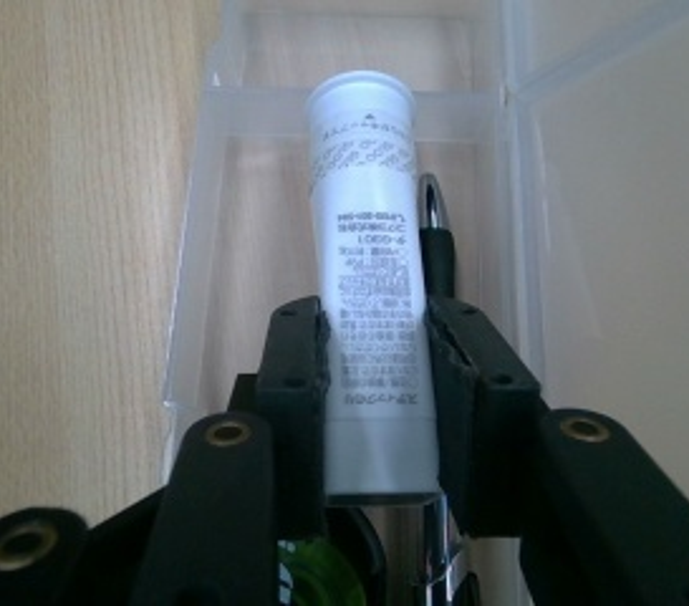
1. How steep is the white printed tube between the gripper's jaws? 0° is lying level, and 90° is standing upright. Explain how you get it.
Ends: upper (360, 71); lower (385, 502)
Axis, lower to upper (right, down, forward): x=-0.05, y=-0.99, z=0.16
Up: x=0.01, y=-0.27, z=-0.96
Result: 6°.
